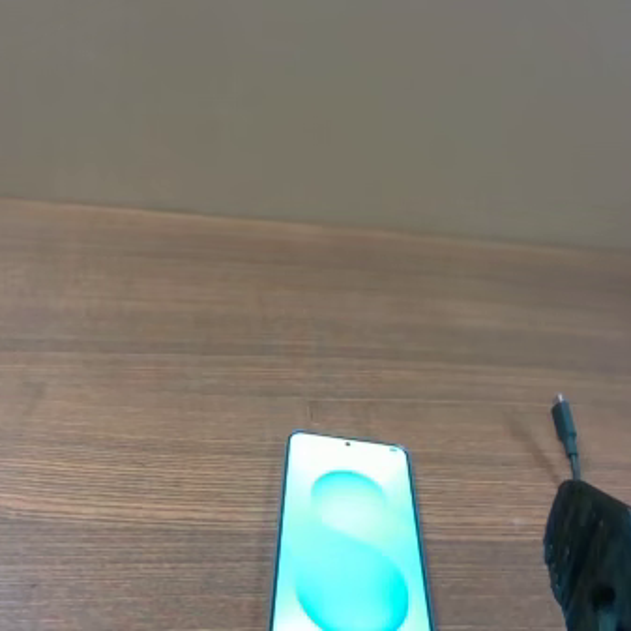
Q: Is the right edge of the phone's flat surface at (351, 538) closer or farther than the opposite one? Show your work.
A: Normal (right, down, forward): (0.15, -0.84, -0.52)
Result: Farther.
